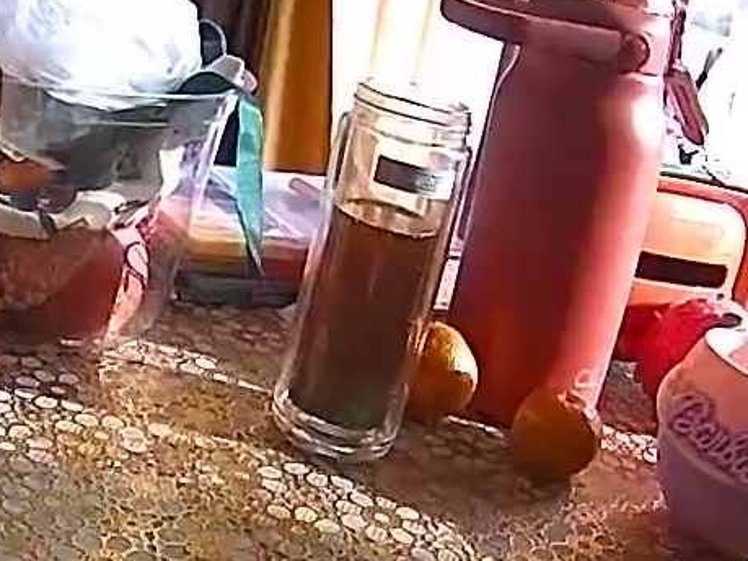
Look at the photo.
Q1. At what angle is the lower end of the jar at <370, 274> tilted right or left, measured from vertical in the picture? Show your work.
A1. Ends: lower <323, 457>; upper <410, 91>
Result: 13 degrees left

